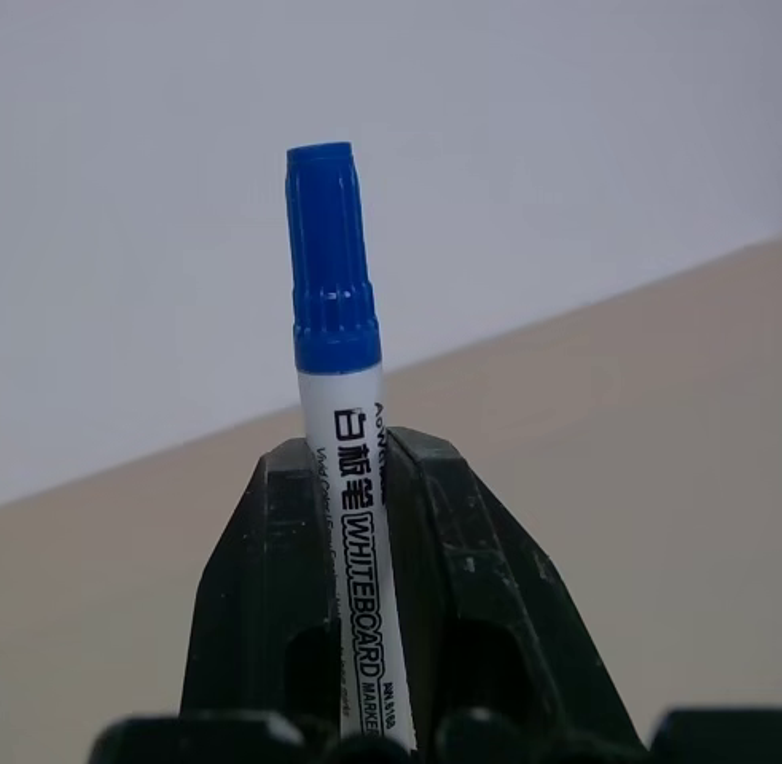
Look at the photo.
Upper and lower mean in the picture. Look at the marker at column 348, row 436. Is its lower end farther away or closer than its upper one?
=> Farther away.
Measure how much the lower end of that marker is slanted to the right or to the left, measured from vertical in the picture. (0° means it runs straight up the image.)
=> 7° right.
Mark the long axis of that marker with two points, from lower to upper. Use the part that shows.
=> column 386, row 750 and column 313, row 145
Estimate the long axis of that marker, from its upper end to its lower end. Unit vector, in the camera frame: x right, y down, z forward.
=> x=0.10, y=0.98, z=0.20
